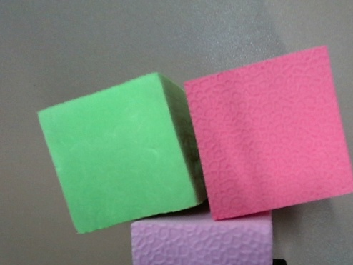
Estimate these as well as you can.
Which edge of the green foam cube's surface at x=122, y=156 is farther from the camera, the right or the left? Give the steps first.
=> Normal (right, down, forward): (-0.29, -0.09, -0.95)
Result: The left edge.
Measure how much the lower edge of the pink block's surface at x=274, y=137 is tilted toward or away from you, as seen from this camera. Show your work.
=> Normal (right, down, forward): (-0.32, -0.10, -0.94)
Result: Toward me by 5°.
